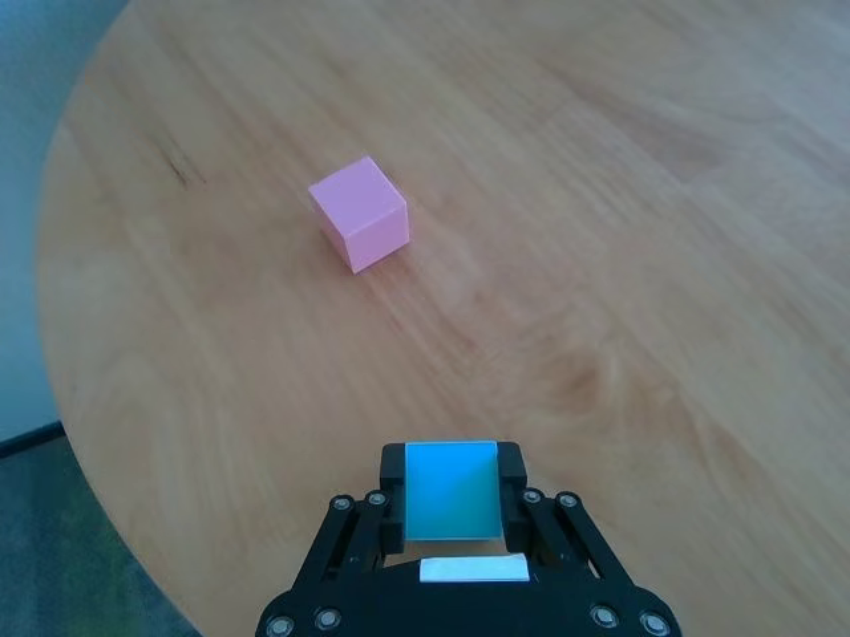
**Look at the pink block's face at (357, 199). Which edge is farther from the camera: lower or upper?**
The upper edge.

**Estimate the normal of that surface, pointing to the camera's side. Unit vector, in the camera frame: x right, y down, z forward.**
(-0.01, -0.38, -0.92)

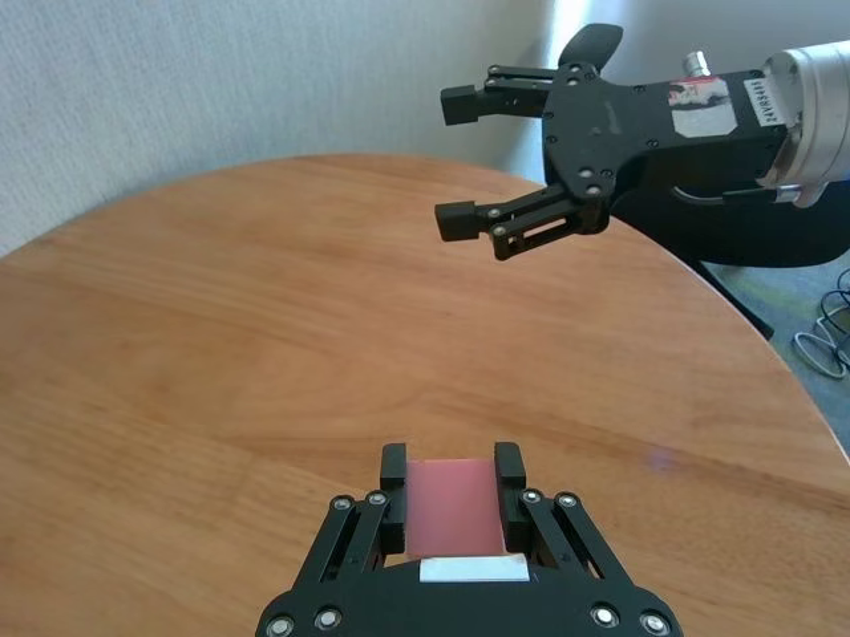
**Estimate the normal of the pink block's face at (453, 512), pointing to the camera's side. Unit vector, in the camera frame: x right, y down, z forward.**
(-0.07, -0.74, -0.67)

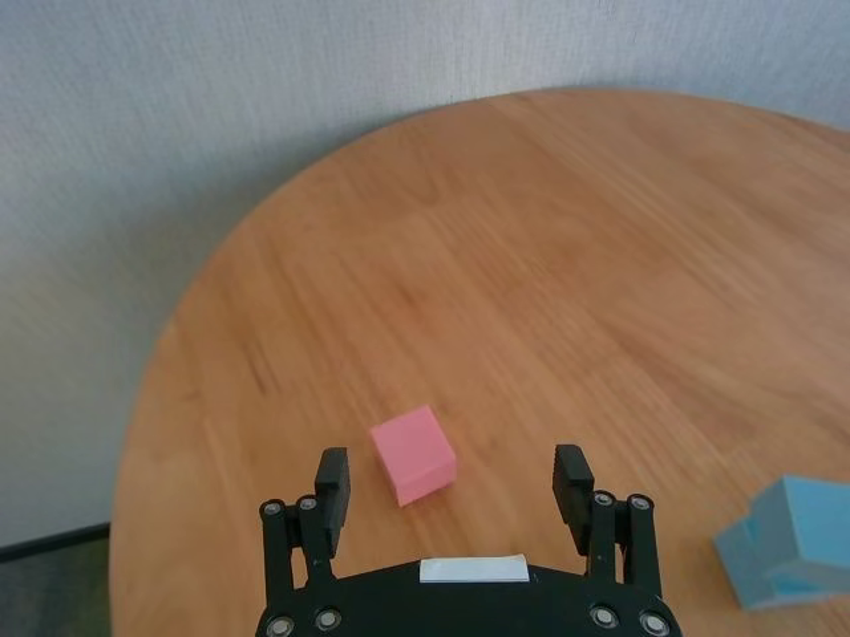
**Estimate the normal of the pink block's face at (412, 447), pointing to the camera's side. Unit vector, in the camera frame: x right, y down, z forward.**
(-0.03, -0.58, -0.81)

